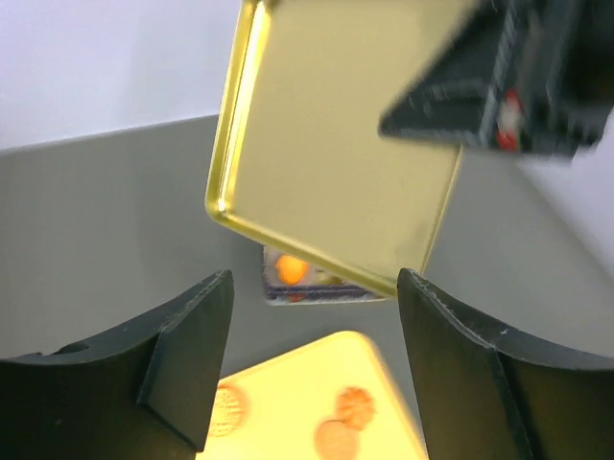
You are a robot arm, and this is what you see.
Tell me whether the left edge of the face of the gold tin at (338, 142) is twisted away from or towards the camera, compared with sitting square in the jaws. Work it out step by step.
Normal (right, down, forward): x=-0.58, y=0.08, z=-0.81
Line between the fingertips: x=1.00, y=0.00, z=-0.03
Result: away
